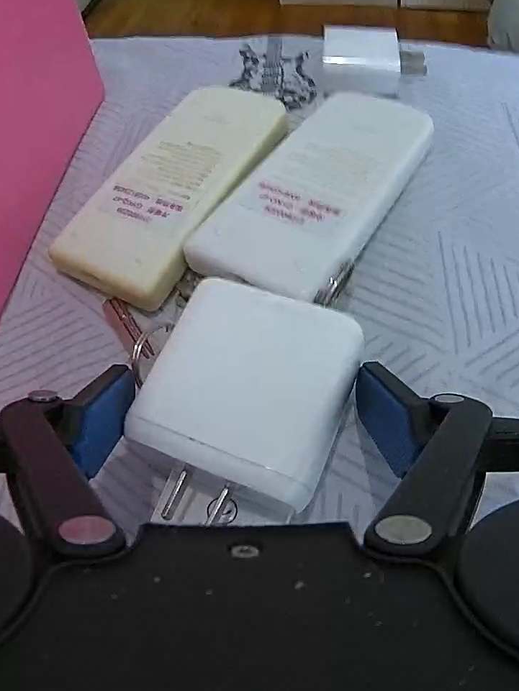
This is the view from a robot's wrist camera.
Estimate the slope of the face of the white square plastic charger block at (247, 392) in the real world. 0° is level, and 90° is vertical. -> 3 degrees
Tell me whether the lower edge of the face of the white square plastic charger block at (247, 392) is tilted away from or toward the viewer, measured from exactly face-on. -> toward
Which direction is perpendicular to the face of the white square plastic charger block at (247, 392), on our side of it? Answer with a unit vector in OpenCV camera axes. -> [-0.07, -0.46, -0.88]
